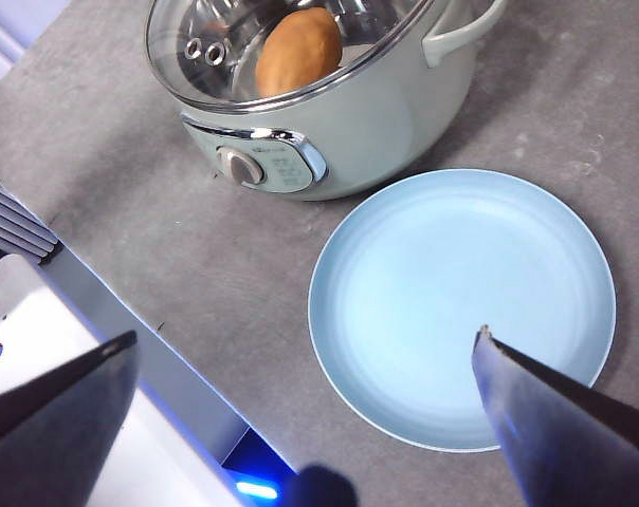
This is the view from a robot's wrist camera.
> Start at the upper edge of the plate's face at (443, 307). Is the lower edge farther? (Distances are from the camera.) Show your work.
Normal (right, down, forward): x=-0.33, y=-0.39, z=-0.86
Result: No.
